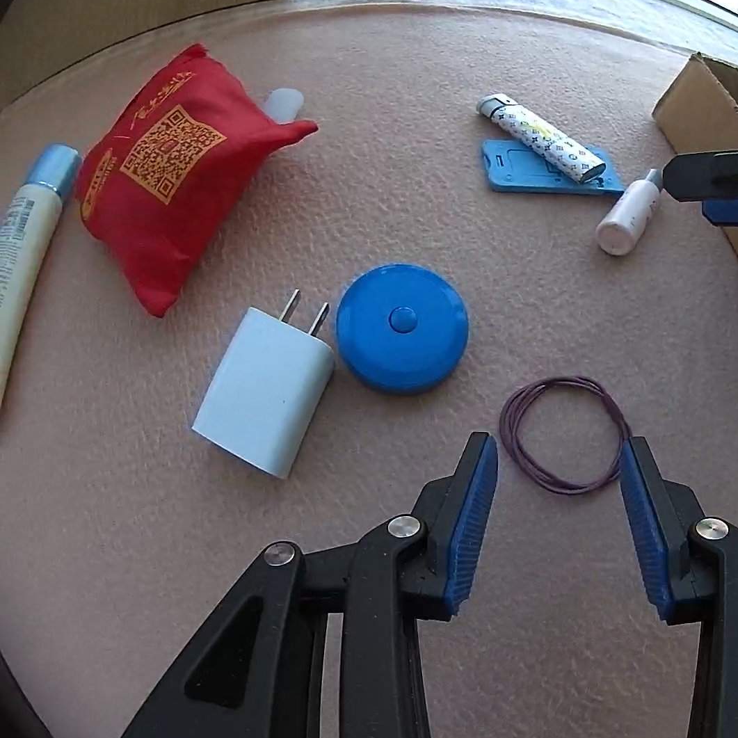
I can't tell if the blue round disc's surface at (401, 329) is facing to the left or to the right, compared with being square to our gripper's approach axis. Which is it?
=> right
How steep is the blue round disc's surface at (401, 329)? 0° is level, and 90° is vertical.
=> 1 degree
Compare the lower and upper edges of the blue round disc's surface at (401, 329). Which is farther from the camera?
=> upper
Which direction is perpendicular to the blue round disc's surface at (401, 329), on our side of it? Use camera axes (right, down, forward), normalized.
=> [-0.01, -0.31, -0.95]
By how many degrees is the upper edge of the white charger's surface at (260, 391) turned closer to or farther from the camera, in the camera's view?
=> farther by 17 degrees
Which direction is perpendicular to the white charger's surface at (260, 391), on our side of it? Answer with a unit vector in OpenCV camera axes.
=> [-0.03, -0.33, -0.94]
